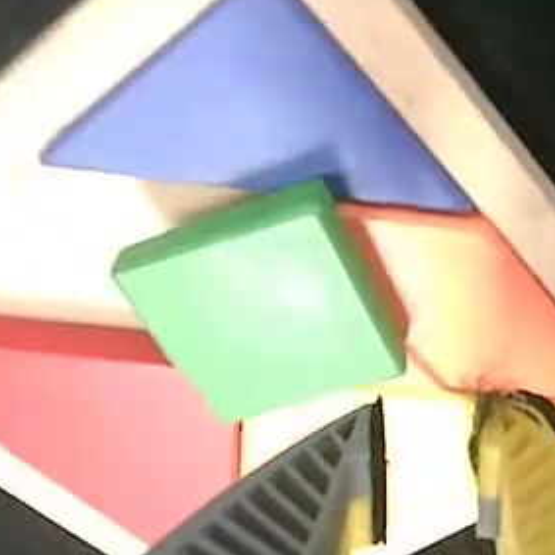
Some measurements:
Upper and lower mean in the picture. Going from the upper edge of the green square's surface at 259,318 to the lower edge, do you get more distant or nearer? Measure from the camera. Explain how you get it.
Normal (right, down, forward): [-0.15, 0.60, -0.79]
Result: more distant
